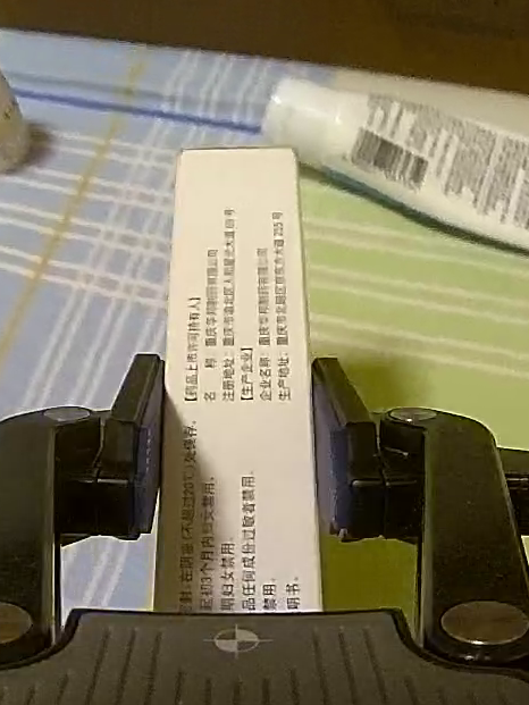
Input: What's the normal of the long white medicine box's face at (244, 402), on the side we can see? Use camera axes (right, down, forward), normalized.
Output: [-0.06, -0.47, -0.88]
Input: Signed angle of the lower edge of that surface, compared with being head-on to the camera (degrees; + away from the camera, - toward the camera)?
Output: -25
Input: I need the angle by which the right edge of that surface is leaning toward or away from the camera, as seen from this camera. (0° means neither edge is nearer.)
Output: Toward by 5°
